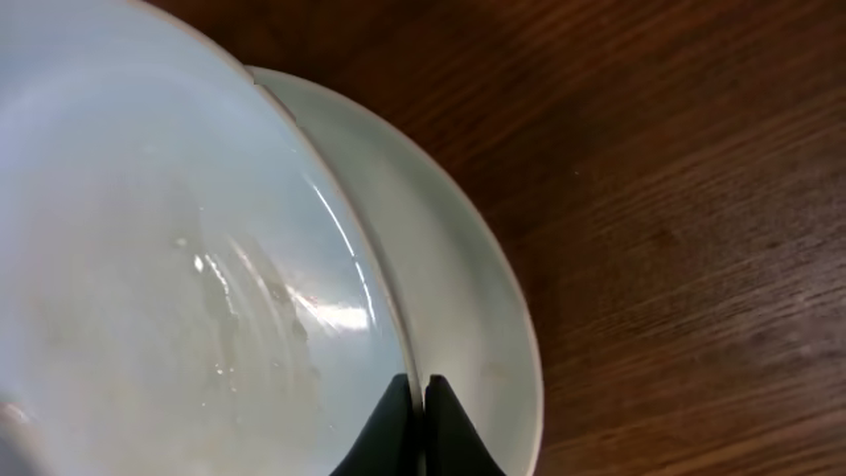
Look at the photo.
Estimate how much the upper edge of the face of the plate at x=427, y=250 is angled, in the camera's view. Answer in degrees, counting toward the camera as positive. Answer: 15
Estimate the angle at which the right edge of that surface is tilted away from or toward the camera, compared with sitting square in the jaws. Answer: Toward the camera by 11 deg.
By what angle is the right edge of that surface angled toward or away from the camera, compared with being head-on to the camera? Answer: Toward the camera by 11 deg.
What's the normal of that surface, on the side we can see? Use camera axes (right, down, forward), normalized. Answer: (-0.19, 0.23, -0.95)
